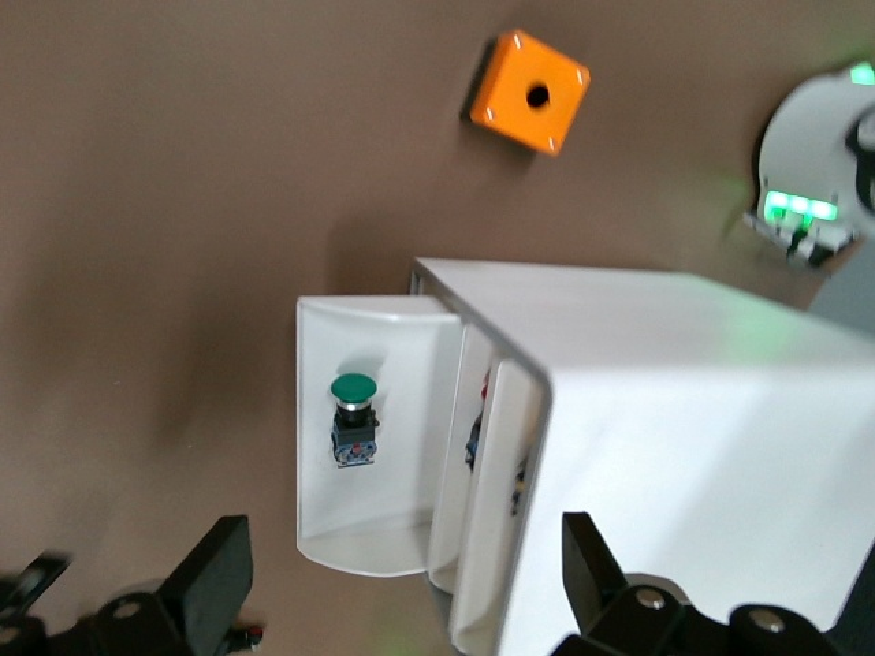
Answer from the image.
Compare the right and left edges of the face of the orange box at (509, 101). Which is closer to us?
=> The left edge
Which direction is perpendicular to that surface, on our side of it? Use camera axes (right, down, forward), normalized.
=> (0.30, 0.37, -0.88)
